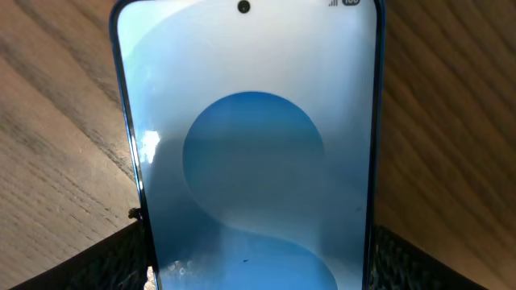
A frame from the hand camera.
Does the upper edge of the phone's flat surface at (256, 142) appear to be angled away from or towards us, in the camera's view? towards
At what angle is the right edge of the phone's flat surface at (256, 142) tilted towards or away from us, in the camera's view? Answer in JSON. {"direction": "towards", "degrees": 1}
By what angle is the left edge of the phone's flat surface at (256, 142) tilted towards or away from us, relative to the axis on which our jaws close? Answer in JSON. {"direction": "none", "degrees": 0}
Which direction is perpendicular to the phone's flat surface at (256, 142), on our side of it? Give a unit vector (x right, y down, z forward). [-0.01, 0.22, -0.98]
